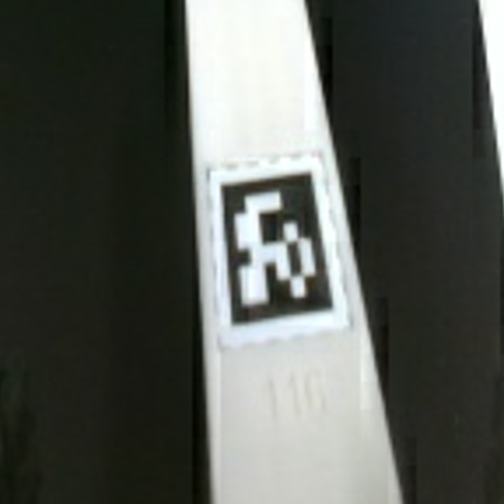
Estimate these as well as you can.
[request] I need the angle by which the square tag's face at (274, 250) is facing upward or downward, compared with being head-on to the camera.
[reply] upward by 39 degrees
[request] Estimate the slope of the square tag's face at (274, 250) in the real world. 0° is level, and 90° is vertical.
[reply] 2 degrees
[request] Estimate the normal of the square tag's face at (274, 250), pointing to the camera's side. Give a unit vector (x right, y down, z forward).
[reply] (0.02, -0.62, -0.78)
